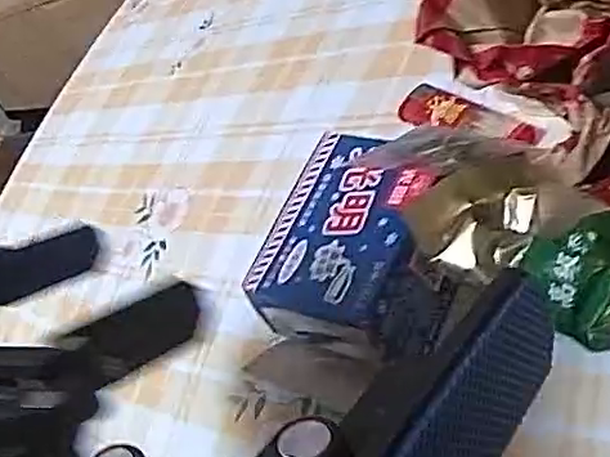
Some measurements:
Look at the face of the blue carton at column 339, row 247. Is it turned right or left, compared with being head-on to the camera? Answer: left
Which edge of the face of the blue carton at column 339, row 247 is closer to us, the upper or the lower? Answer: the lower edge
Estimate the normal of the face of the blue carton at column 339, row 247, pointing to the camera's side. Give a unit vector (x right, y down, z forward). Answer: (-0.57, -0.60, -0.56)
